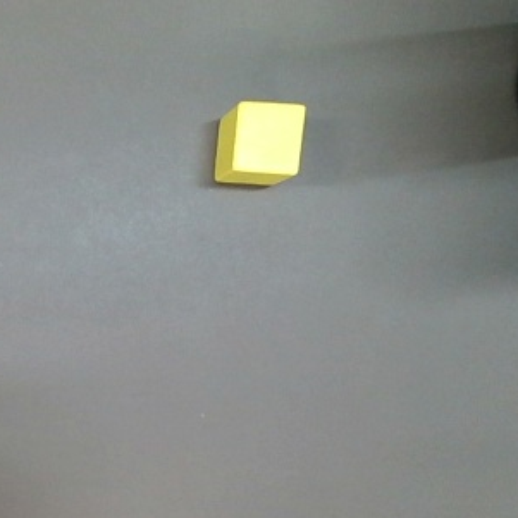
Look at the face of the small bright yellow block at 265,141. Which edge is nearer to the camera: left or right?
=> The left edge.
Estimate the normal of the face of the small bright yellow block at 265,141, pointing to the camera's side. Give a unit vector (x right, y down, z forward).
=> (0.30, 0.03, -0.95)
